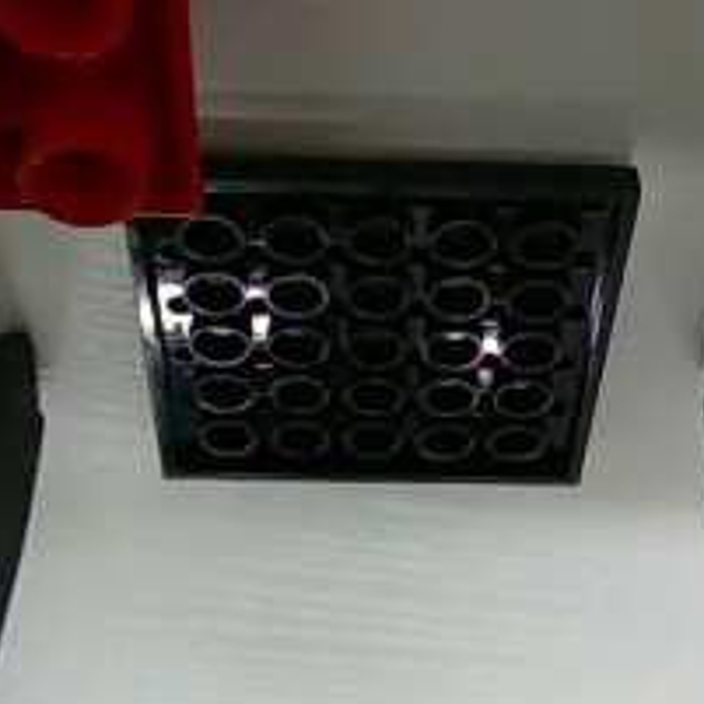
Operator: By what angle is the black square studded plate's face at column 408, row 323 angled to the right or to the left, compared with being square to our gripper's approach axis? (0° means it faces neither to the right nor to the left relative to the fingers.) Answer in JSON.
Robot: {"direction": "right", "degrees": 1}
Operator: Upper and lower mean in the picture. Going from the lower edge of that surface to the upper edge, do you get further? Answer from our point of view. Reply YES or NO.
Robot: NO
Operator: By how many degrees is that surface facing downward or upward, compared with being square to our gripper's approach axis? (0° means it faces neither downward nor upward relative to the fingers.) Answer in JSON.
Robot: {"direction": "up", "degrees": 5}
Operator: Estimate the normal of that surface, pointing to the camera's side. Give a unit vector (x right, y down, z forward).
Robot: x=-0.01, y=0.79, z=-0.61
